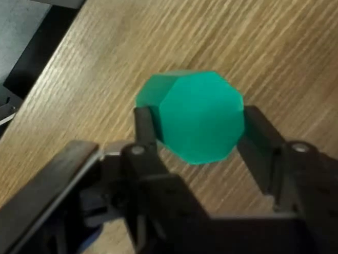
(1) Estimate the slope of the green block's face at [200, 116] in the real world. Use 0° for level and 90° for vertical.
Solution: 17°
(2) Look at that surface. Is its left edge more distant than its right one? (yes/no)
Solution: No
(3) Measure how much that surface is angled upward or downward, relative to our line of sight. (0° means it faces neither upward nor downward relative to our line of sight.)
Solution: 2° down
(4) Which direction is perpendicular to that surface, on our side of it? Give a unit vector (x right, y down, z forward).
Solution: x=0.24, y=0.06, z=-0.97
